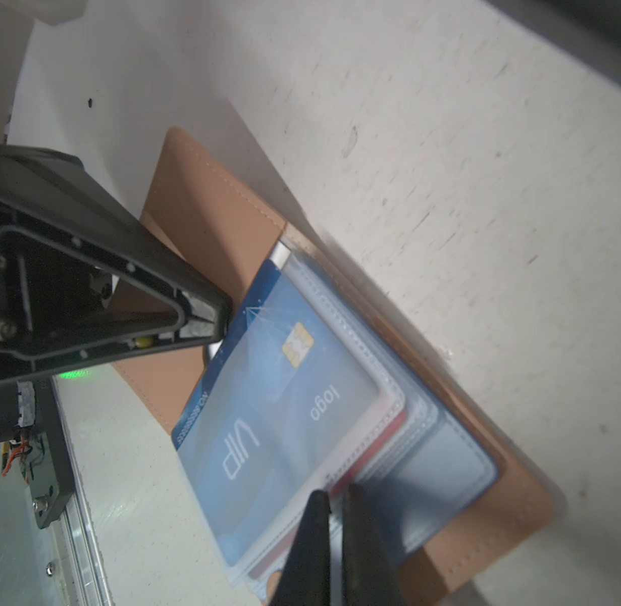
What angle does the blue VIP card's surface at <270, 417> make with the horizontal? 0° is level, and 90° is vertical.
4 degrees
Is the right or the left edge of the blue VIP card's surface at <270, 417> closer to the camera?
right
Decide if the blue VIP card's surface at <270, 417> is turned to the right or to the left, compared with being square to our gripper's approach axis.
left
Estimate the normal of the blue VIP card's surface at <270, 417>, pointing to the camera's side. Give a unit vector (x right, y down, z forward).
(-0.55, -0.03, -0.83)
